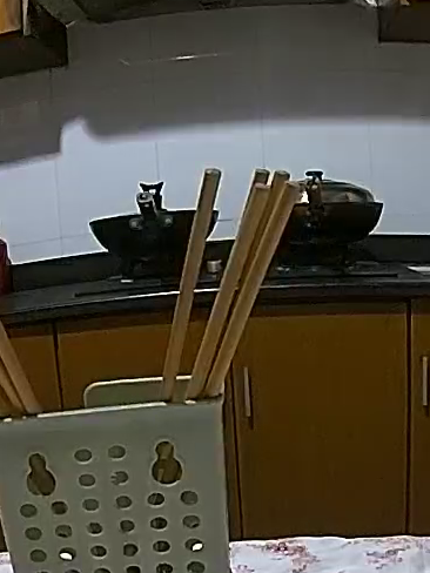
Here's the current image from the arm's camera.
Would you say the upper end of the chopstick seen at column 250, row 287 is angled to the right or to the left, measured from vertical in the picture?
Right
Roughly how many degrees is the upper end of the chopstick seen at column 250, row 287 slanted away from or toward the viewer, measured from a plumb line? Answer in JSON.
{"direction": "toward", "degrees": 14}
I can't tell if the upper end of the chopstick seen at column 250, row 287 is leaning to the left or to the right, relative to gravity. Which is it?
Right
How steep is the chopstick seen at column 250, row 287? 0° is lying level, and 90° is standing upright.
65 degrees
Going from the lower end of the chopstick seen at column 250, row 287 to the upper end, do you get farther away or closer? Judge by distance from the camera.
Closer
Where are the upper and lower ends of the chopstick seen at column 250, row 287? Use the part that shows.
column 293, row 178 and column 210, row 399
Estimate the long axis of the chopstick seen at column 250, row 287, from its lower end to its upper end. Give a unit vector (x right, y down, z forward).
[0.30, -0.91, -0.28]
